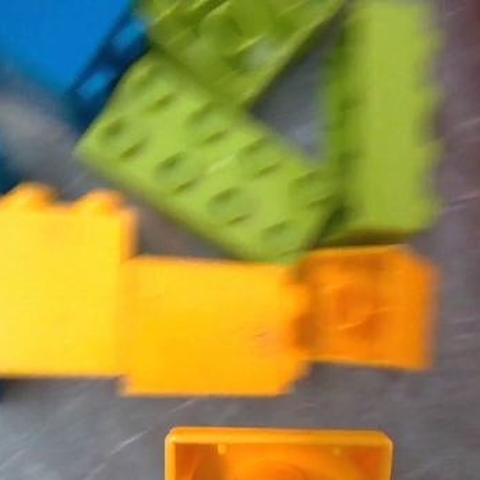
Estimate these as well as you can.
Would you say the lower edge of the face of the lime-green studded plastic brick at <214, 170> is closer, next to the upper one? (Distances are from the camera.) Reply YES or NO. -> YES
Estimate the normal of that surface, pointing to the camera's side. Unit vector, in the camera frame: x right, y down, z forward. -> (0.17, -0.20, -0.97)
